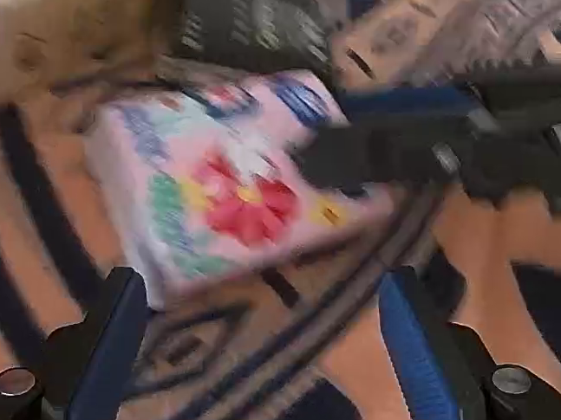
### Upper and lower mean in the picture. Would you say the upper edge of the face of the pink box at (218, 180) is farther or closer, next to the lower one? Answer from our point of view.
Farther.

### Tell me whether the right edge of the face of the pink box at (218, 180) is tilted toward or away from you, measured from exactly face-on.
Away.

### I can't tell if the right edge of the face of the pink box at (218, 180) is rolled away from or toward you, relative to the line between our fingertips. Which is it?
Away.

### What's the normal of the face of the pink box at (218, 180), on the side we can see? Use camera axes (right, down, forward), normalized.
(0.41, -0.40, -0.82)

